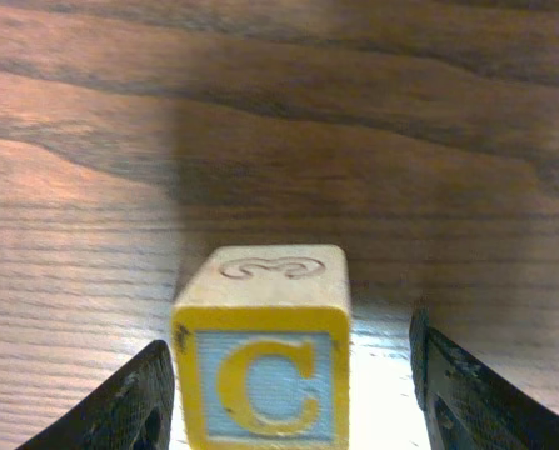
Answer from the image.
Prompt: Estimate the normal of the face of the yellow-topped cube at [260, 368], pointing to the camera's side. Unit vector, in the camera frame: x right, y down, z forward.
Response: (-0.13, 0.24, -0.96)

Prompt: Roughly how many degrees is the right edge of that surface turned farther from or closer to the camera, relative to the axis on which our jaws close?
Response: 6 degrees closer.

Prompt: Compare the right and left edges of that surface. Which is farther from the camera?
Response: Left.

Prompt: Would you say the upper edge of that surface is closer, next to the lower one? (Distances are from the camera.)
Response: Yep.

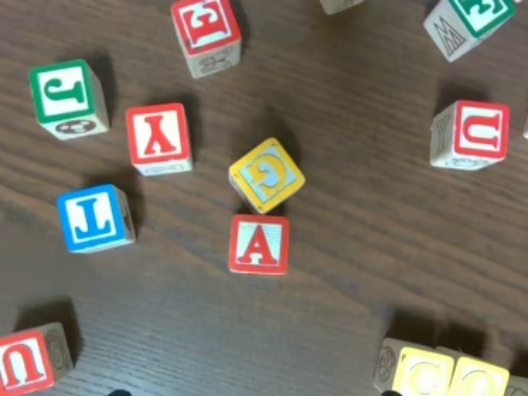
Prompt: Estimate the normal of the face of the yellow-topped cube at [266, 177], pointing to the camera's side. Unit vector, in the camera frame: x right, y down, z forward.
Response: (0.08, -0.13, -0.99)

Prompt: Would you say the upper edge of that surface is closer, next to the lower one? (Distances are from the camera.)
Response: Nope.

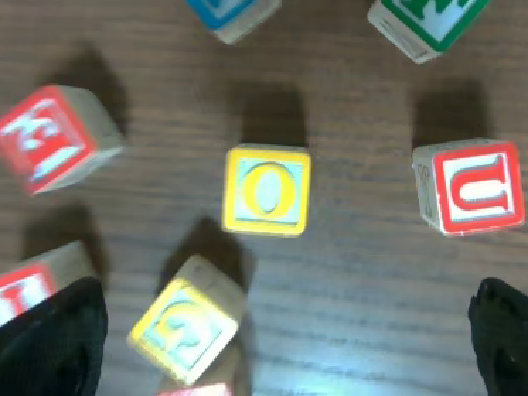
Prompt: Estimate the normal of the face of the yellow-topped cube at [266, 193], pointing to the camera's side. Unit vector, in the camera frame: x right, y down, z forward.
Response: (-0.08, 0.18, -0.98)

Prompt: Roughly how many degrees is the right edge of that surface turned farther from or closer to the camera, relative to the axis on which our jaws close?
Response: 2 degrees closer.

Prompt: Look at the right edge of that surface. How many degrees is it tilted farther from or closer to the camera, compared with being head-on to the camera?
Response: 4 degrees closer.

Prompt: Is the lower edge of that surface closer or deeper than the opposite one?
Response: Deeper.

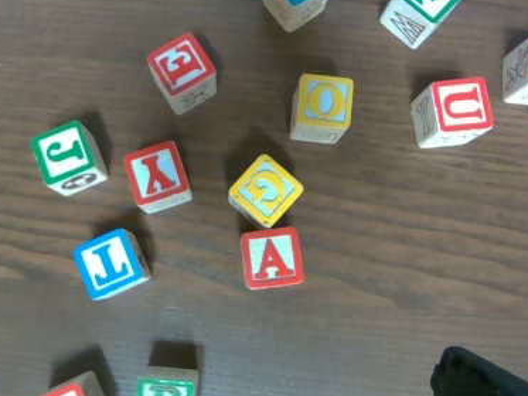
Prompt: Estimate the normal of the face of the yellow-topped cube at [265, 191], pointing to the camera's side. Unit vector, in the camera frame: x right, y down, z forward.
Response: (0.08, -0.17, -0.98)

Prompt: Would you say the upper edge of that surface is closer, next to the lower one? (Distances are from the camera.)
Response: Nope.

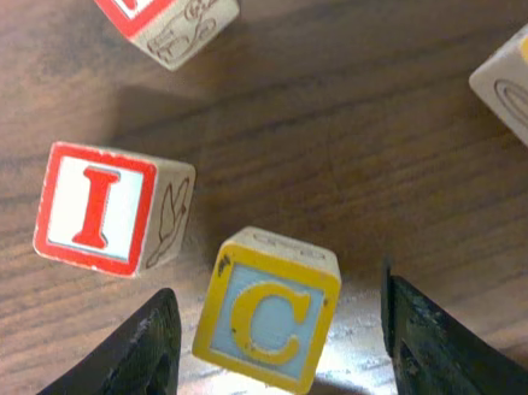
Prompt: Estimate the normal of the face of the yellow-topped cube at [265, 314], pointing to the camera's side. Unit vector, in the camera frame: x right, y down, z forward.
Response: (-0.13, 0.02, -0.99)

